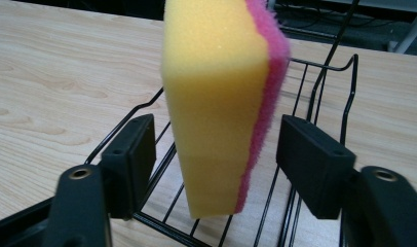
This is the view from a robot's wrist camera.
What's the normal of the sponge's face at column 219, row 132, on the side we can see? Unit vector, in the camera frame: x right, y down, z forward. [0.05, 0.76, -0.65]
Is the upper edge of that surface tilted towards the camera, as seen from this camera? yep
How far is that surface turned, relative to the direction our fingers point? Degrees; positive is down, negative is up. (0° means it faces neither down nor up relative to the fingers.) 32
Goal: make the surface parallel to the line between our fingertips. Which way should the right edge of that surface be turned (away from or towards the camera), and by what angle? turn it towards the camera by 1°
